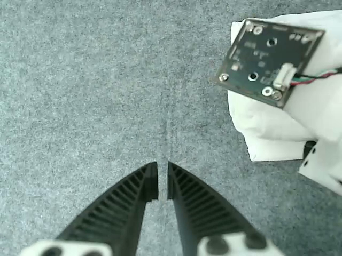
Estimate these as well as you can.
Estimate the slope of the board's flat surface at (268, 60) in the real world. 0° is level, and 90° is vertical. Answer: 20°
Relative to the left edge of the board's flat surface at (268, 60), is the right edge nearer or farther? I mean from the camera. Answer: nearer
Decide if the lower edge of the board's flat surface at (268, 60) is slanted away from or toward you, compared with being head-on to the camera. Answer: toward me
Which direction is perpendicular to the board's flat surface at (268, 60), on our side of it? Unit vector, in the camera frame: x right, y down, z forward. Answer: (-0.50, -0.10, -0.86)
